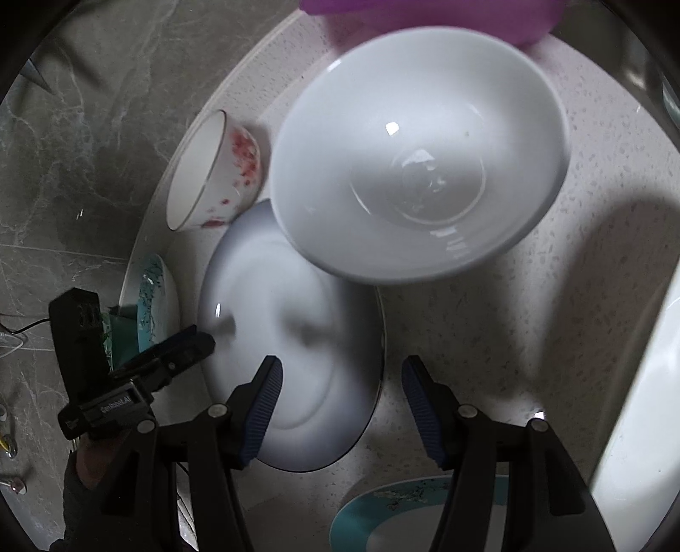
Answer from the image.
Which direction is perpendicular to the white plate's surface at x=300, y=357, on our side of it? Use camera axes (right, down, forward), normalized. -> x=-0.58, y=-0.15, z=-0.80
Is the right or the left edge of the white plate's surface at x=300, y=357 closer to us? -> right
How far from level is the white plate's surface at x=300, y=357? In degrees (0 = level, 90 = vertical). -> 2 degrees
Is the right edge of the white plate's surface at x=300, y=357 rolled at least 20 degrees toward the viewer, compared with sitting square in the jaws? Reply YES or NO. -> YES
